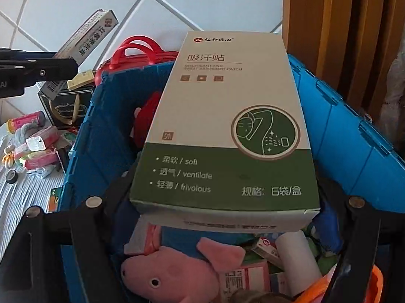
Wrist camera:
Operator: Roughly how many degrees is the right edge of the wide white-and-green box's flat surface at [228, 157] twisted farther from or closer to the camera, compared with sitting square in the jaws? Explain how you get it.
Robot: Normal (right, down, forward): [-0.09, -0.53, -0.84]
Line between the fingertips: [1.00, 0.01, -0.09]
Result: Closer to the camera by 1 degree
